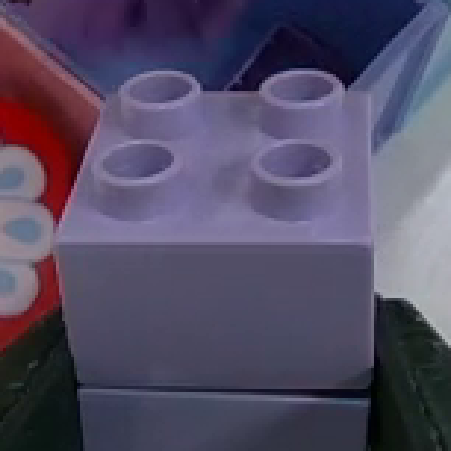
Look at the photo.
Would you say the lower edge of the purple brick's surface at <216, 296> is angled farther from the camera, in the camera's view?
Yes.
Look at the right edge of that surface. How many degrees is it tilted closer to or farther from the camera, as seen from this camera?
Closer to the camera by 6 degrees.
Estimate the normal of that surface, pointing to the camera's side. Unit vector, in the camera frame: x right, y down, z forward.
x=-0.08, y=0.55, z=-0.83
